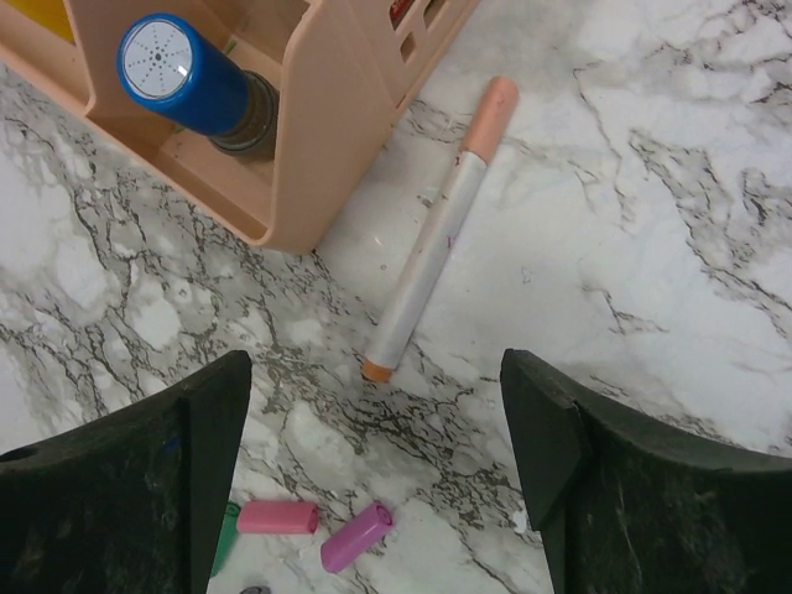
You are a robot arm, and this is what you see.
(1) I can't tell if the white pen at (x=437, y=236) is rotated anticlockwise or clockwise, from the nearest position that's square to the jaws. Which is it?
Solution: Clockwise
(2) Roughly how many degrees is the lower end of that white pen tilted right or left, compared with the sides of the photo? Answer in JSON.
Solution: {"direction": "left", "degrees": 24}
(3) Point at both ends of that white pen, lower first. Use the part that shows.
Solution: (x=372, y=380) and (x=508, y=78)
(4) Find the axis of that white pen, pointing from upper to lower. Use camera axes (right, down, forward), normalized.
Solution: [-0.40, 0.91, 0.13]
